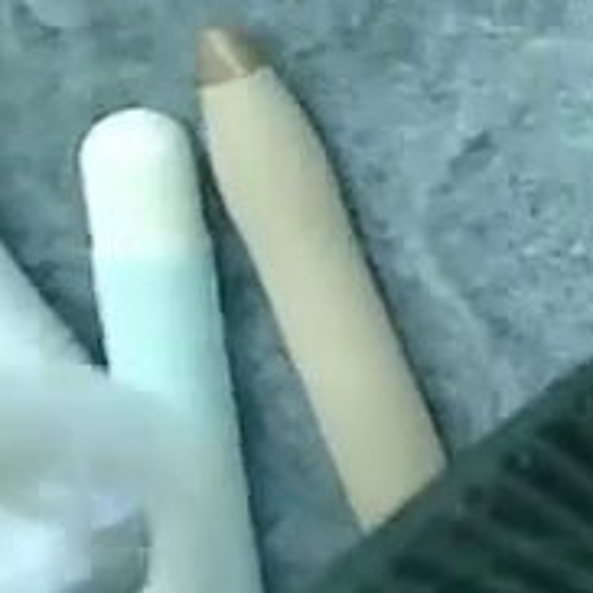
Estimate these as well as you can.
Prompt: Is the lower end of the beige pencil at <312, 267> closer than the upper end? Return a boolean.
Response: False

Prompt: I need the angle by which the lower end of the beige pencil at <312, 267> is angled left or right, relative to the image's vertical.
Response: 22 deg right

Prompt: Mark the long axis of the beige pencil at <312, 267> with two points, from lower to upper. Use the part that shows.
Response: <409, 508> and <215, 27>

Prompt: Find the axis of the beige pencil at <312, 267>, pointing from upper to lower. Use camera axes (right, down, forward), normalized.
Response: [0.37, 0.89, 0.27]

